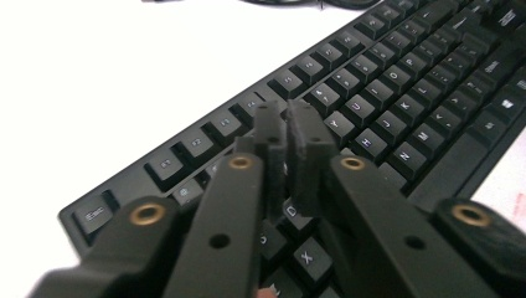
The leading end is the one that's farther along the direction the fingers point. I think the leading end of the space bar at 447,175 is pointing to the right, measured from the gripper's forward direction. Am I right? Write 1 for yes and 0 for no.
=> 1
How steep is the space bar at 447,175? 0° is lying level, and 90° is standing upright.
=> 1 degree.
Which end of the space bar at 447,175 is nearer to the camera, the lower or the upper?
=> The lower end.
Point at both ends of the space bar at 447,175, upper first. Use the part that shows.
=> 479,140 and 418,207
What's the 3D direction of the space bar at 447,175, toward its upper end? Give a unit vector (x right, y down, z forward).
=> (0.76, -0.56, 0.33)
